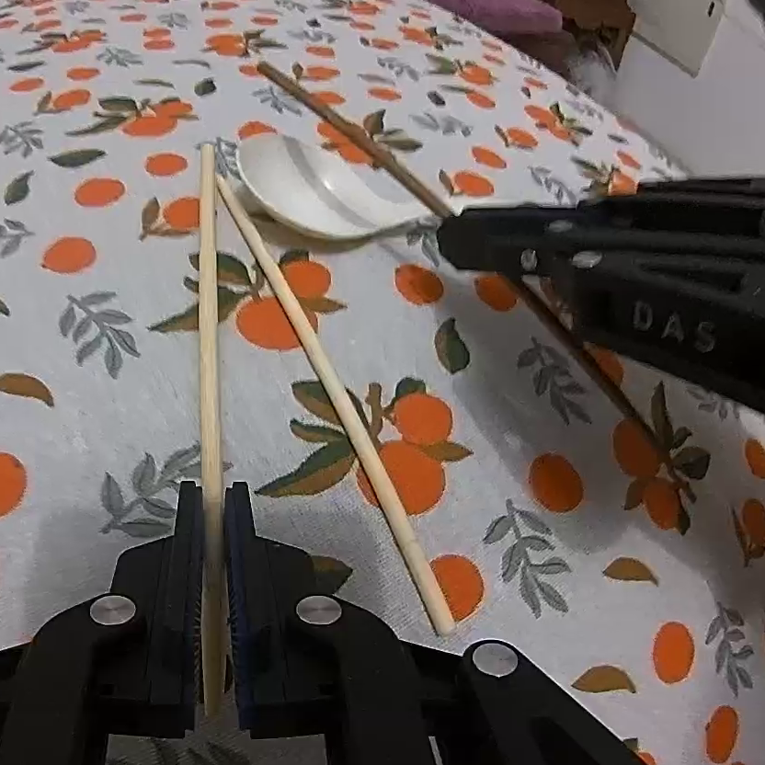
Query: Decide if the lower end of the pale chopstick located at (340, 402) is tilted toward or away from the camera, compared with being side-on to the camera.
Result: Toward.
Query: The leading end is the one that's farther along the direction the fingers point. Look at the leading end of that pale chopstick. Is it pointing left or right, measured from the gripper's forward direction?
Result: Left.
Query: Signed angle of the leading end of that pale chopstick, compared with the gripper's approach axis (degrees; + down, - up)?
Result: -39
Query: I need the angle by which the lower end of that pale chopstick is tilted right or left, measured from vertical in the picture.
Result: Right by 27 degrees.
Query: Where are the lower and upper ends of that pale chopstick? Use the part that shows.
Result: (449, 633) and (219, 177)
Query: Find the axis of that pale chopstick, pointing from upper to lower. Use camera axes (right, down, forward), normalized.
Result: x=0.45, y=0.79, z=-0.41
